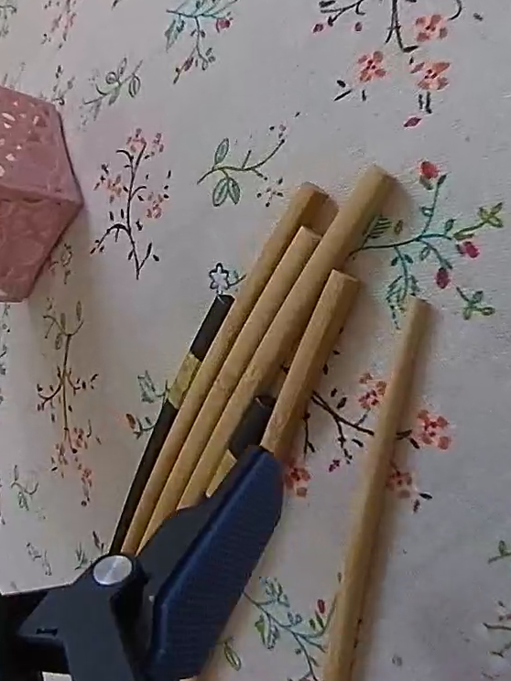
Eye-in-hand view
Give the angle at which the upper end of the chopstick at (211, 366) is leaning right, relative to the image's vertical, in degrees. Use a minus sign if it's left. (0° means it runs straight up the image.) 27
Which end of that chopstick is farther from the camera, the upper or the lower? lower
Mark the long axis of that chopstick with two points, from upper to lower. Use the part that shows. (314, 185) and (127, 553)
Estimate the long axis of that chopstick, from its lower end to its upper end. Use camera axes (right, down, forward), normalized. x=0.46, y=-0.79, z=-0.40
